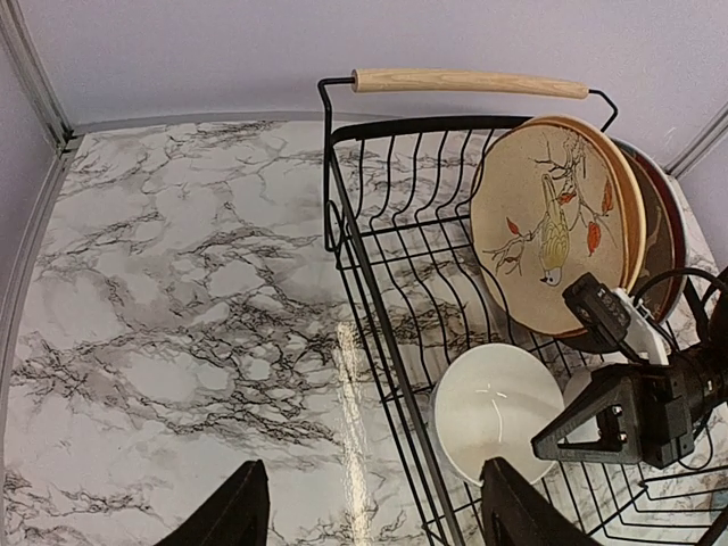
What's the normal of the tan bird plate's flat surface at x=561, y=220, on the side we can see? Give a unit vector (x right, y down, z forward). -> (-0.93, 0.14, -0.35)
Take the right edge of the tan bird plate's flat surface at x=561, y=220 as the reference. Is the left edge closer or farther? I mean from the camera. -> Farther
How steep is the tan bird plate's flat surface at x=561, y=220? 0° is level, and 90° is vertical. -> 84°
